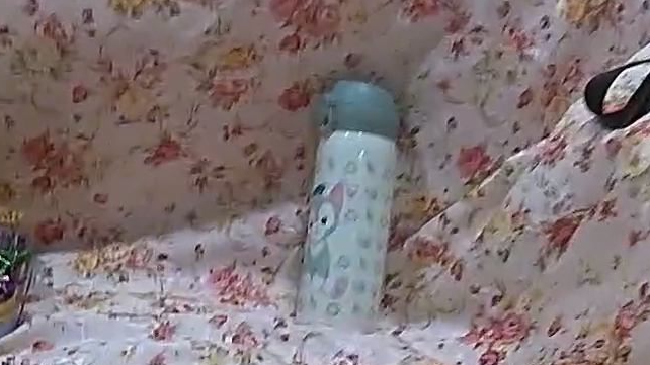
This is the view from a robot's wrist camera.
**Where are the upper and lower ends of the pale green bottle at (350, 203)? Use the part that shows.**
(360, 78) and (335, 328)

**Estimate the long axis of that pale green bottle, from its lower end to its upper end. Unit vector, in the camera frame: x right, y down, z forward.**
x=0.11, y=-0.98, z=0.14

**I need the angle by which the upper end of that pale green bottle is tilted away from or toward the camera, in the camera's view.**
Away from the camera by 7 degrees.

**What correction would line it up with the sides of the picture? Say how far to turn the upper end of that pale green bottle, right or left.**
Turn it left by 6 degrees.

